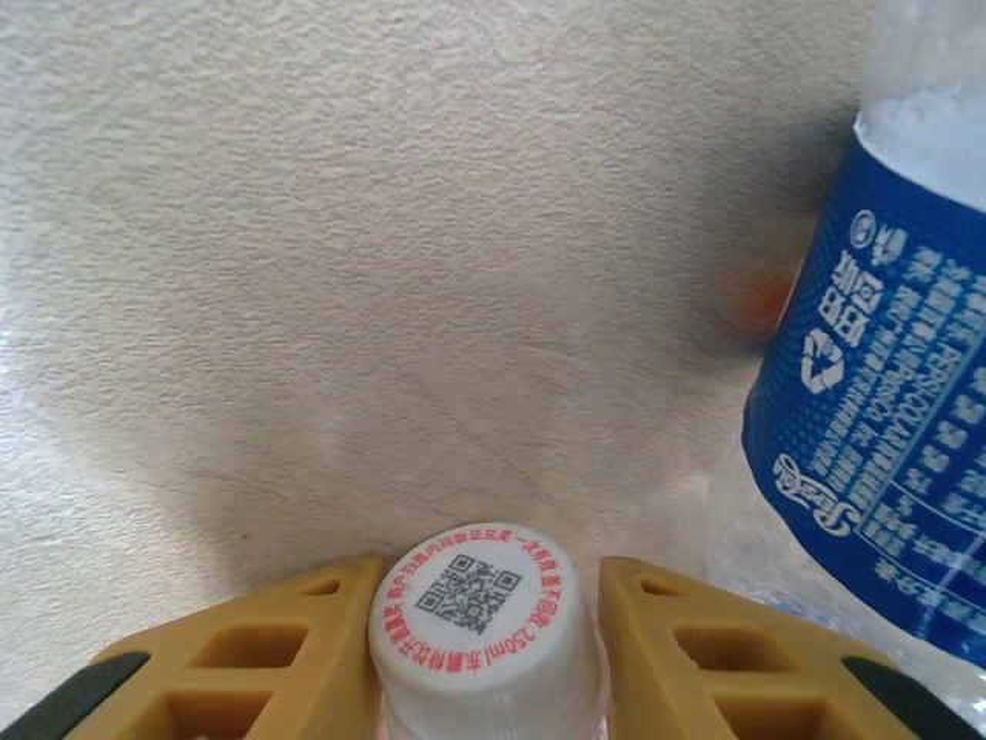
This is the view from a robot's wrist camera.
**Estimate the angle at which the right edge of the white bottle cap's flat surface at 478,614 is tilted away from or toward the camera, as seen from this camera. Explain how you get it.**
Normal (right, down, forward): [-0.09, -0.87, -0.49]
Result: 8 degrees toward

